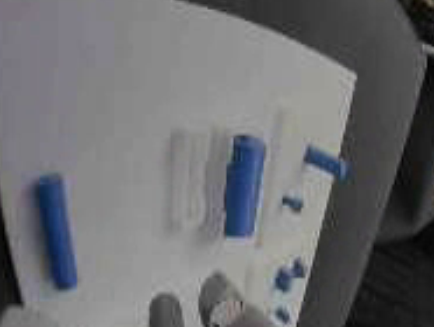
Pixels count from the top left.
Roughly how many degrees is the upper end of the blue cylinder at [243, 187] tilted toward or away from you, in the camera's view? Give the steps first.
Ends: upper [249, 135]; lower [238, 238]
Axis, lower to upper (right, down, forward): (0.09, -0.97, -0.21)
Result: Toward me by 15 degrees
